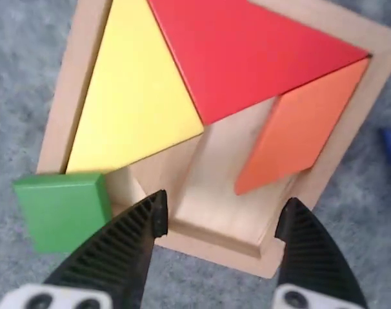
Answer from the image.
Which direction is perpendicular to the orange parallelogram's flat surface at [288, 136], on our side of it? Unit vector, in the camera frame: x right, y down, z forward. [-0.02, 0.36, -0.93]
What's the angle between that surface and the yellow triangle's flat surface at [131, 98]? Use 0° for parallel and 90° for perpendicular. 2°
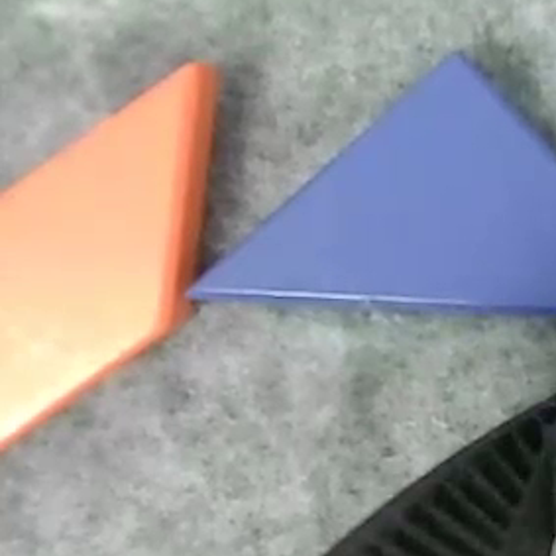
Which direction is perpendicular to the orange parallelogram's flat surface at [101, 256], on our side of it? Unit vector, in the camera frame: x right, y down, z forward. [-0.32, 0.06, -0.95]
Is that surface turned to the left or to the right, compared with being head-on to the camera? To the left
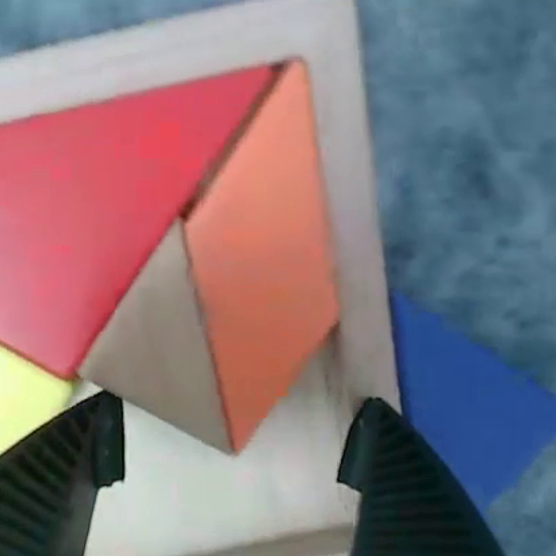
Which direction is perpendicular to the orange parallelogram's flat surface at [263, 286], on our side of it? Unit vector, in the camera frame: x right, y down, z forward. [0.21, 0.18, -0.96]
